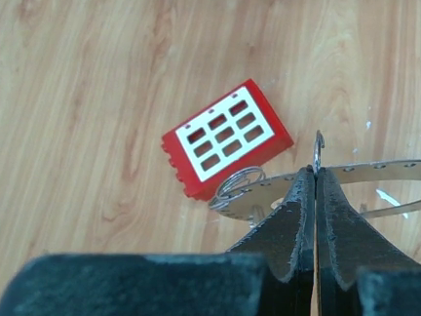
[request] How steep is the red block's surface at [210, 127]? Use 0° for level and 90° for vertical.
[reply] 0°
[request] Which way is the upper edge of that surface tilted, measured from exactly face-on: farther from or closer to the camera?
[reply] farther from the camera
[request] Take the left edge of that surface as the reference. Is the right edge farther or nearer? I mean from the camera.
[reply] nearer
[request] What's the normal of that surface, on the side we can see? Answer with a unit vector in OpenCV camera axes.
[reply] (-0.41, -0.24, -0.88)
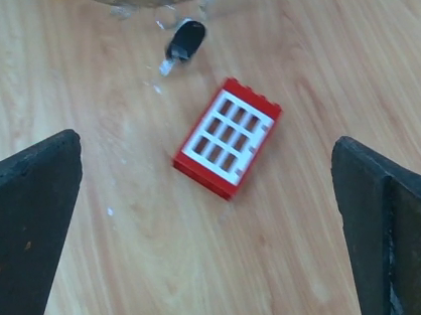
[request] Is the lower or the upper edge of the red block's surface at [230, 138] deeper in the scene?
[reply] the upper edge
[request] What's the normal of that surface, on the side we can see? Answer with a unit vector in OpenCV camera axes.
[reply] (0.11, -0.24, -0.96)
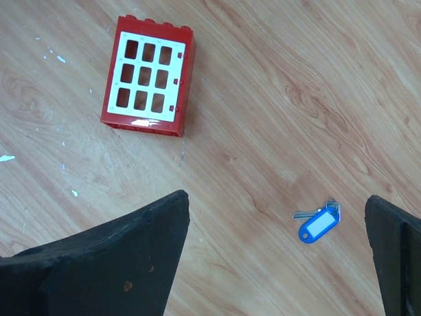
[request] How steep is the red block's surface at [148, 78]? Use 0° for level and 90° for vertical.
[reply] 0°
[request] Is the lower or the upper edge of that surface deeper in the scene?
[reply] the upper edge
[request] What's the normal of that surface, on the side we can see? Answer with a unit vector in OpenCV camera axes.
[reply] (-0.05, -0.09, -1.00)
